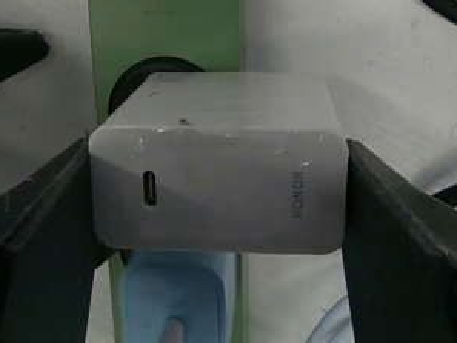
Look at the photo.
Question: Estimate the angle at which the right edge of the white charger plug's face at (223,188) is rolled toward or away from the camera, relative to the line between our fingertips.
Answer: toward by 5°

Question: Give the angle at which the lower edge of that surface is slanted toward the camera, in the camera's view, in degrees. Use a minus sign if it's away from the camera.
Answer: -22

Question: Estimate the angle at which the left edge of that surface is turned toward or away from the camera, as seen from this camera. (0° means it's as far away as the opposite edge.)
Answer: away by 6°

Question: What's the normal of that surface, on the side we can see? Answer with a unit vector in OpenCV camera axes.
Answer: x=-0.09, y=0.34, z=-0.94

